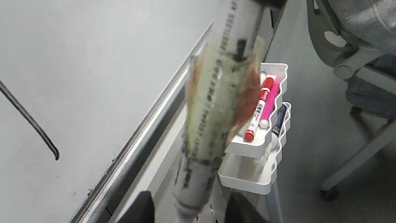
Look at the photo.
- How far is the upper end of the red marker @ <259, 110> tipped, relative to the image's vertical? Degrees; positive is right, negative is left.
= 20
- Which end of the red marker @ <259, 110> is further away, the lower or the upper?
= The upper end.
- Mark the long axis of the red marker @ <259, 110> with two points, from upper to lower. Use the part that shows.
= <271, 77> and <248, 141>
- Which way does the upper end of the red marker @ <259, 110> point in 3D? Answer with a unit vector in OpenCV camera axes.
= (0.35, -0.65, 0.67)
